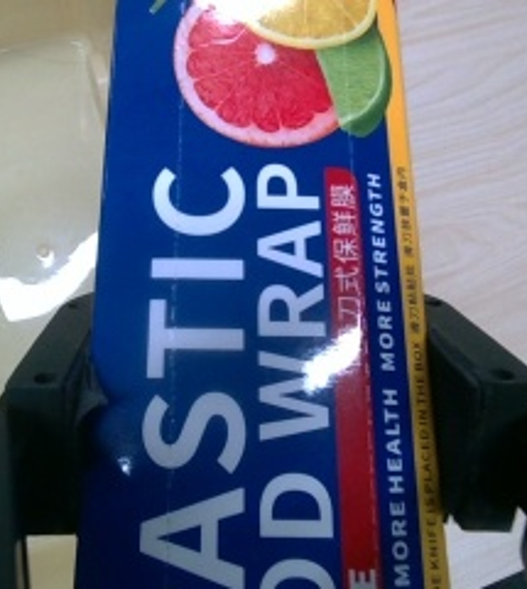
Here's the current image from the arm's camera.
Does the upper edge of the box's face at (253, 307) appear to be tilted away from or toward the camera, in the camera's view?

Away from the camera.

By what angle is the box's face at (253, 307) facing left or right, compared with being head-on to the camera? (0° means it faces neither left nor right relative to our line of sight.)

Right by 6 deg.

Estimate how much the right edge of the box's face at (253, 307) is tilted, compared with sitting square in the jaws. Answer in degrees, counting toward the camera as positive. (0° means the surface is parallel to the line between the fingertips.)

0

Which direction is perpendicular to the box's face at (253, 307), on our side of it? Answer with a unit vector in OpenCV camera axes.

x=0.12, y=-0.26, z=-0.96

